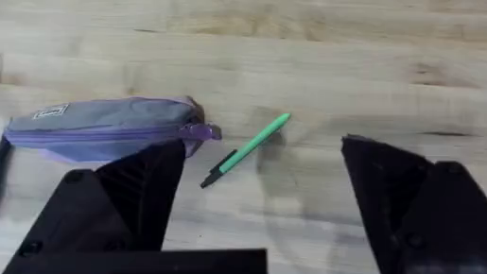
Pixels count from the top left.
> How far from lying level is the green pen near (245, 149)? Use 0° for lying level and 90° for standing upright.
1°
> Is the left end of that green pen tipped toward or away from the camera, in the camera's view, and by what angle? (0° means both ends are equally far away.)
Away from the camera by 10°
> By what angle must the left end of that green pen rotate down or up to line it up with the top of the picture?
Turn it up by 39°
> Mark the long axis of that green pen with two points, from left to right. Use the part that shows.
(200, 186) and (290, 114)
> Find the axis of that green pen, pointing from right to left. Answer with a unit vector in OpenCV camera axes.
(-0.77, 0.62, 0.15)
